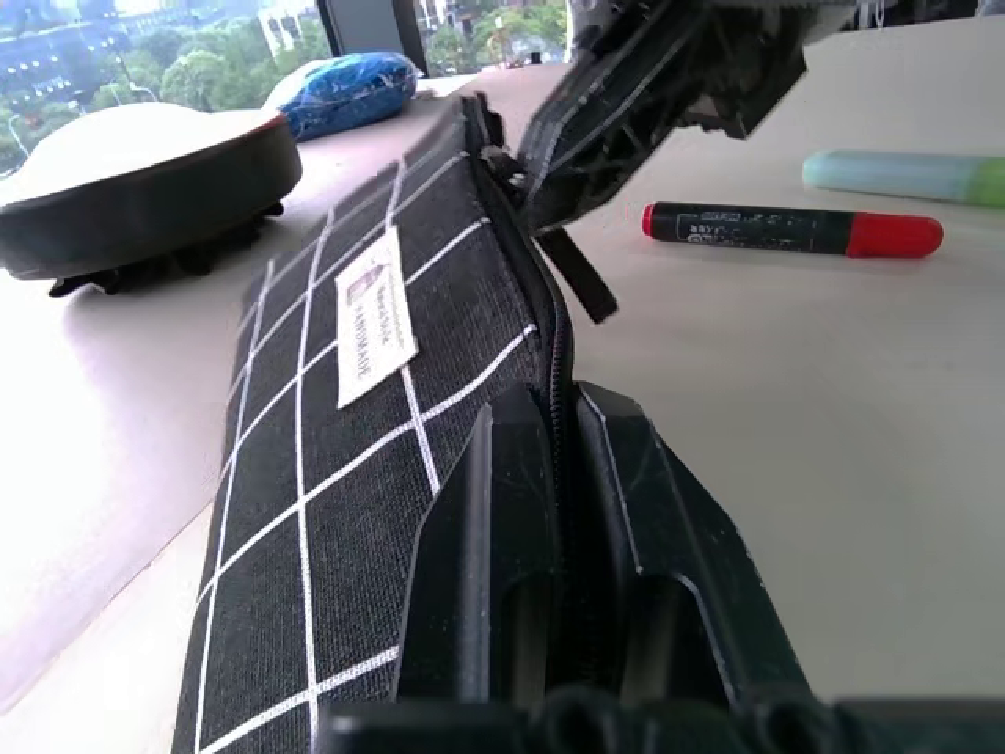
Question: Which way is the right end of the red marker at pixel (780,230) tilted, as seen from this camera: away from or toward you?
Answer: toward

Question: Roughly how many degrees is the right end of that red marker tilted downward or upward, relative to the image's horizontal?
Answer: down by 4 degrees

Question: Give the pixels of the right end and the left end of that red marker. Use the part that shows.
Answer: (941,242) and (642,219)

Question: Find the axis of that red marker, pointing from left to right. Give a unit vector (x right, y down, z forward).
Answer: x=0.83, y=0.20, z=-0.51

